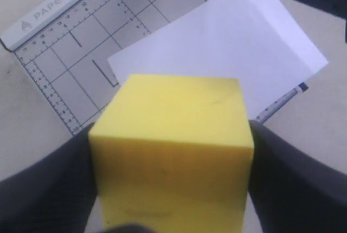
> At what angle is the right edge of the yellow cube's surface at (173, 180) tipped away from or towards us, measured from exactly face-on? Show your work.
Normal (right, down, forward): (-0.09, 0.48, -0.88)
Result: 7° towards us
